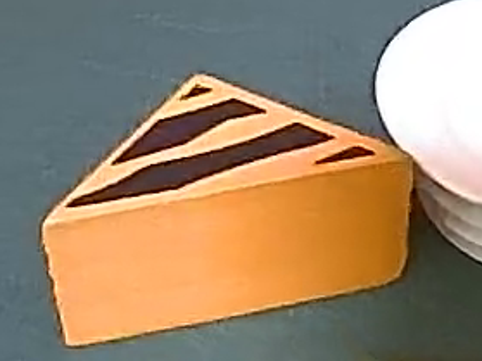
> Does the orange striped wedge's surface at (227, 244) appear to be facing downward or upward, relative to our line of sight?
Downward
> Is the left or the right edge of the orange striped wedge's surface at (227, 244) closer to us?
The left edge
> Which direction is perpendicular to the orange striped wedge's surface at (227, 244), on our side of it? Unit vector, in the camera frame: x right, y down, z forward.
[0.22, 0.64, -0.74]
